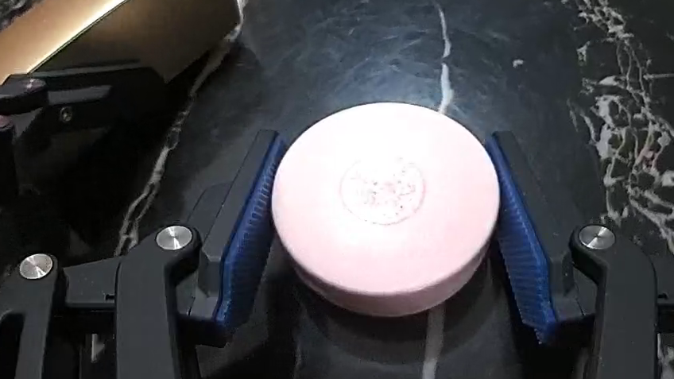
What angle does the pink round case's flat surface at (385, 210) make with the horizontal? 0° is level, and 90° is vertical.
4 deg
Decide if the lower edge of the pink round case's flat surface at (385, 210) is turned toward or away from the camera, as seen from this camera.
toward
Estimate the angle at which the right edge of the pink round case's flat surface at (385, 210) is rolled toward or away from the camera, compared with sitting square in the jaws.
toward by 4 deg
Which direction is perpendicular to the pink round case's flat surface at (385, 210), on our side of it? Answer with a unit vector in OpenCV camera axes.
x=-0.14, y=-0.47, z=-0.87
